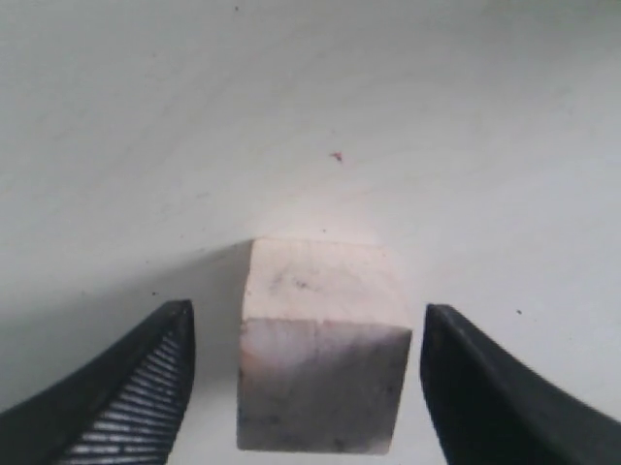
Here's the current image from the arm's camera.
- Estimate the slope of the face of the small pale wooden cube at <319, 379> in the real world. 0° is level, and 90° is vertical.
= 3 degrees
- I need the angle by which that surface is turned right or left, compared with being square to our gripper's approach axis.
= right by 3 degrees
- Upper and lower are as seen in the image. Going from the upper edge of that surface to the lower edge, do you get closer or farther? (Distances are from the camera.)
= farther
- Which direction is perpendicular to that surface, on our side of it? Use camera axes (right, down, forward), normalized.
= x=0.06, y=0.38, z=-0.92
